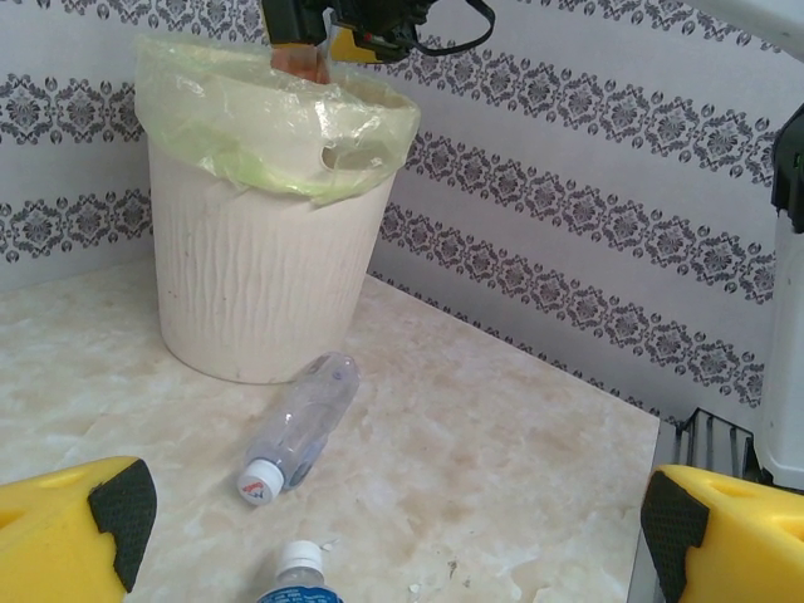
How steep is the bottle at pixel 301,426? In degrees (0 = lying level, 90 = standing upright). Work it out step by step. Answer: Ends: lower 249,502; upper 348,356
Axis, upper to lower (right, down, forward): (-0.27, 0.43, -0.86)
Up: (0.23, -0.86, -0.45)
Result: 3 deg
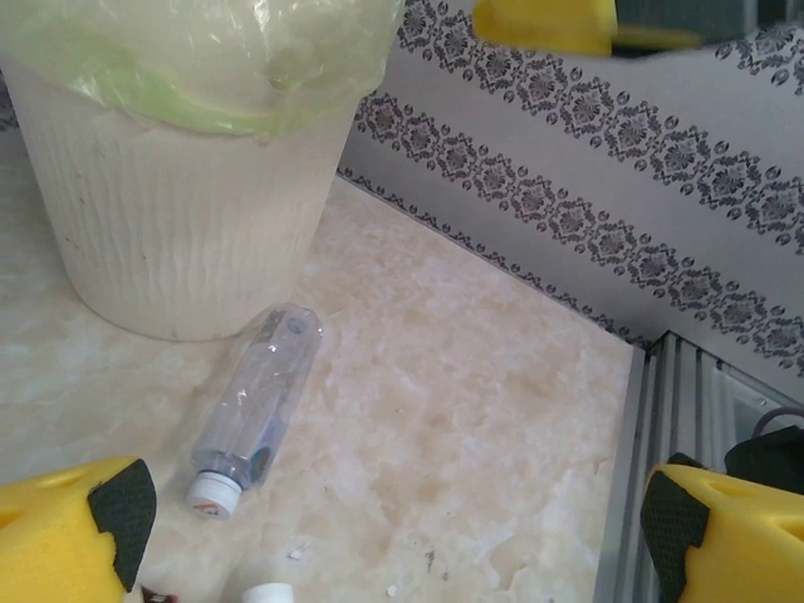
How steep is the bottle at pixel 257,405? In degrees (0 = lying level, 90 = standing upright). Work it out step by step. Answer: Ends: upper 306,308; lower 203,513
Axis, lower to upper (right, down, forward): (0.20, -0.66, 0.73)
Up: (0.30, -0.68, -0.67)
Result: 1 deg
